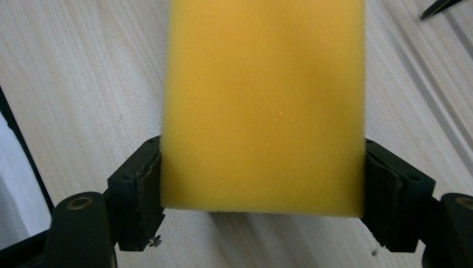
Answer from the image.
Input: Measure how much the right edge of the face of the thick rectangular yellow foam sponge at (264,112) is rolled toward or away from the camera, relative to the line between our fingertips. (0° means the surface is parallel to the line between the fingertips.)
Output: toward the camera by 3°
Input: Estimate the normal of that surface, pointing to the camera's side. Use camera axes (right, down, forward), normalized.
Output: (-0.04, -0.03, -1.00)
